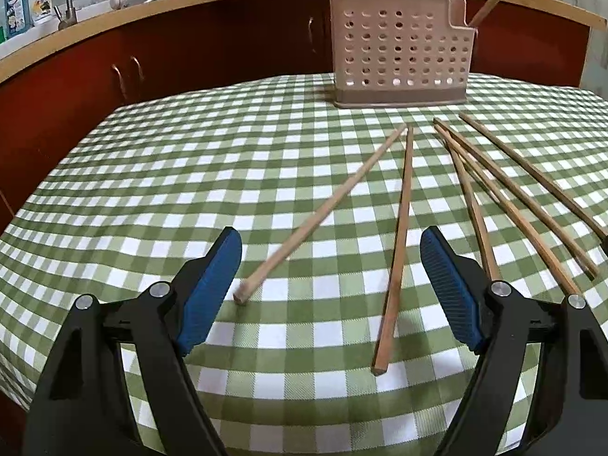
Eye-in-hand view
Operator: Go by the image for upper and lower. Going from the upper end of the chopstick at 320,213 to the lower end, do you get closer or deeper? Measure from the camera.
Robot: closer
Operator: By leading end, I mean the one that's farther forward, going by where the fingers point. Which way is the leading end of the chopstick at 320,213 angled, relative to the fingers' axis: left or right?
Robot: right
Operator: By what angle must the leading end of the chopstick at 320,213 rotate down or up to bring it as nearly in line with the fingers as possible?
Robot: turn it 19 degrees down
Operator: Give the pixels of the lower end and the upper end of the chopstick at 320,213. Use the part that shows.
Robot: 233,300 and 405,124
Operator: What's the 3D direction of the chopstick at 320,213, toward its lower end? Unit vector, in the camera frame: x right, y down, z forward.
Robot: (-0.61, 0.61, -0.50)
